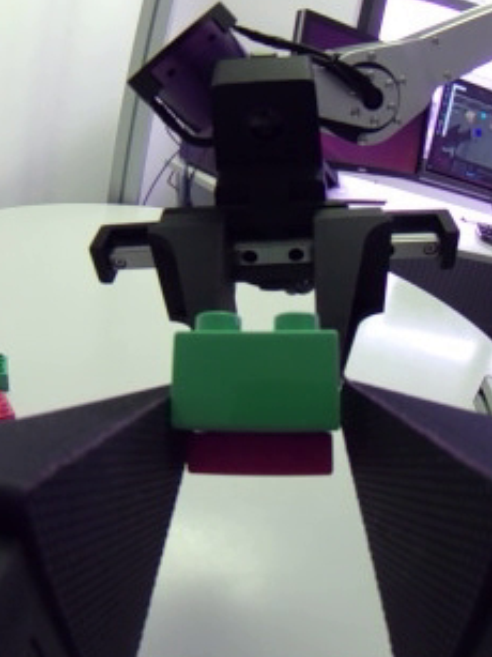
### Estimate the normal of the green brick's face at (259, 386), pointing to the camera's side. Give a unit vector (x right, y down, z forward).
[-0.09, -0.02, -1.00]

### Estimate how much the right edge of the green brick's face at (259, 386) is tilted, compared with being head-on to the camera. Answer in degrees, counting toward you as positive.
4

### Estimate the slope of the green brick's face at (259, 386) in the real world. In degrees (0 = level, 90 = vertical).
62°

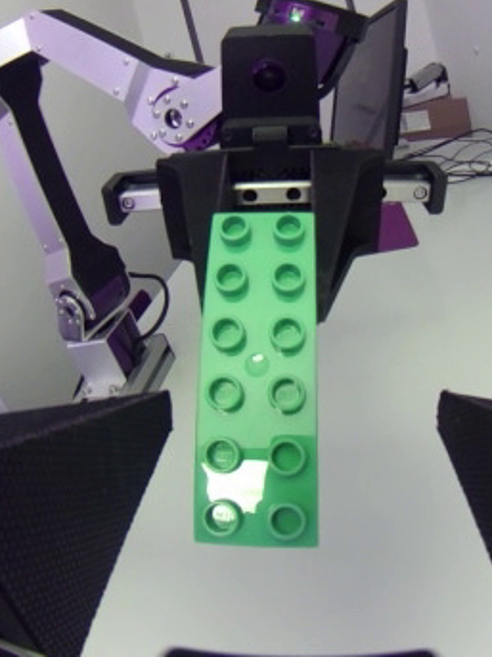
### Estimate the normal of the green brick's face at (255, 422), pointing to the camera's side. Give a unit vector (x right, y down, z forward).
[-0.15, -0.34, -0.93]

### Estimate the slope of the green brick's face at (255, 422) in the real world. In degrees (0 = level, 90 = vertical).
39°

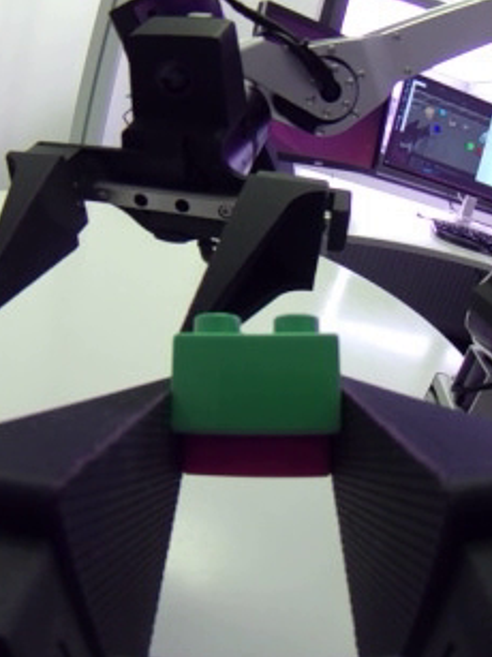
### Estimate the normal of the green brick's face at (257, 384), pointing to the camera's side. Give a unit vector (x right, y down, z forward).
[-0.02, -0.12, -0.99]

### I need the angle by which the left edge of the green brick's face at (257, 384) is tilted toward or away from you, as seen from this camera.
0°

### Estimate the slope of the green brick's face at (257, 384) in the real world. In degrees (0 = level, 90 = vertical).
56°

